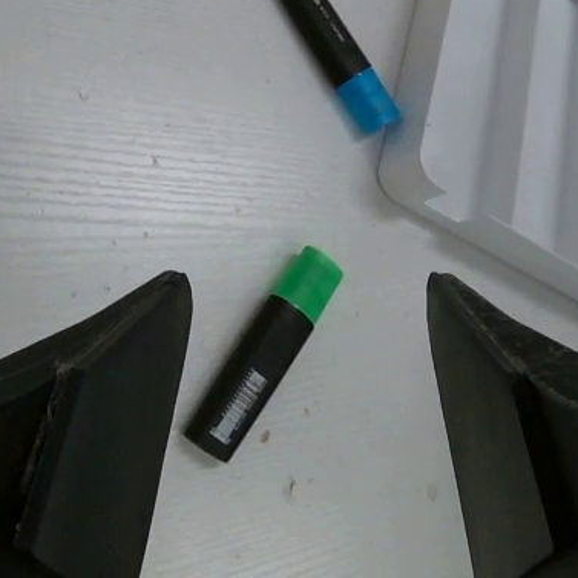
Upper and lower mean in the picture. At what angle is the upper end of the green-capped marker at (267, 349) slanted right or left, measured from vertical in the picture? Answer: right by 32 deg
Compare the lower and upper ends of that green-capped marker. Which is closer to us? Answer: lower
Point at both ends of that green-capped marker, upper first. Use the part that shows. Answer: (325, 254) and (204, 451)
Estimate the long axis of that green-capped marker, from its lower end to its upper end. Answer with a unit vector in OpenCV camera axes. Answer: x=0.50, y=-0.80, z=0.33
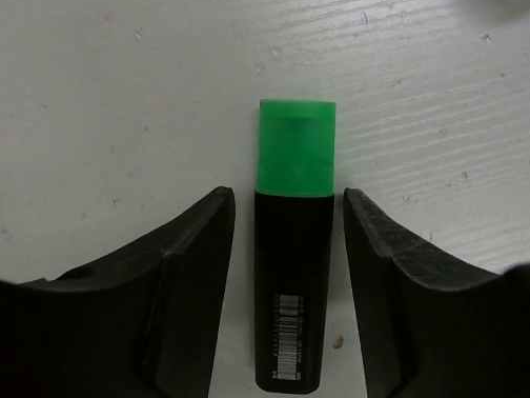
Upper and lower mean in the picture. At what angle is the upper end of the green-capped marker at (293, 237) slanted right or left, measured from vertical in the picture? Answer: right by 3 deg
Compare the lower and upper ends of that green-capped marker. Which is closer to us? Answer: upper
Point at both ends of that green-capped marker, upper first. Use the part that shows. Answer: (300, 100) and (286, 392)
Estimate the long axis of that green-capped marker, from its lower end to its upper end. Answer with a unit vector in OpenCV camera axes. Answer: x=0.03, y=-0.98, z=-0.21
